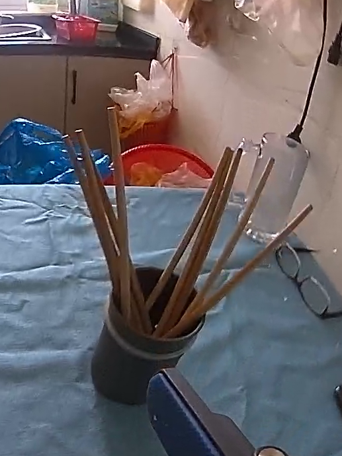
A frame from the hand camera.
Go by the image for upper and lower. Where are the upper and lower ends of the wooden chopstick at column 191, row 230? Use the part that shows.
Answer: column 229, row 149 and column 146, row 309
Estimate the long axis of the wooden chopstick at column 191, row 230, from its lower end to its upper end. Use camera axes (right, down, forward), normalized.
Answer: (0.48, -0.88, 0.02)
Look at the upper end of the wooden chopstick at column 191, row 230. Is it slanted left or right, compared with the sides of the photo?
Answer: right
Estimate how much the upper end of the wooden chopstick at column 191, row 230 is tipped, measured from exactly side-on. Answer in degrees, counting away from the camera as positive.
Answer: 2
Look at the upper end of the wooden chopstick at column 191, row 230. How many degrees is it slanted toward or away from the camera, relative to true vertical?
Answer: 33° away
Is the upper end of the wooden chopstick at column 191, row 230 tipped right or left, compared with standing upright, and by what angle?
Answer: 12° right
